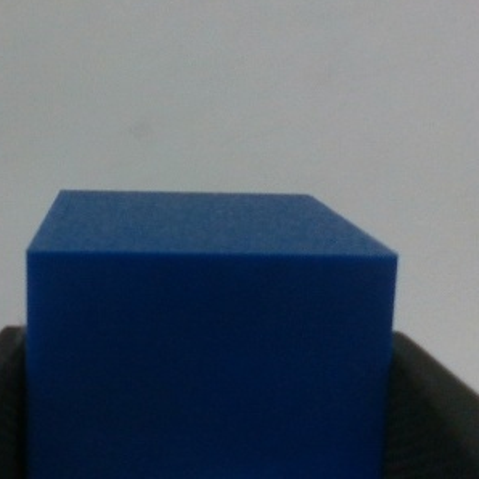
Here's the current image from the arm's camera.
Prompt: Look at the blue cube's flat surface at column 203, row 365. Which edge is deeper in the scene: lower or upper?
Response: Lower.

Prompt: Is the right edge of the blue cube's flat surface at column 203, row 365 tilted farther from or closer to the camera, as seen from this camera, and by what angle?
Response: Farther by 6 deg.

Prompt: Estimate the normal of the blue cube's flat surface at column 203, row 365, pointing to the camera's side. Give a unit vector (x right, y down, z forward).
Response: (0.15, 0.20, -0.97)

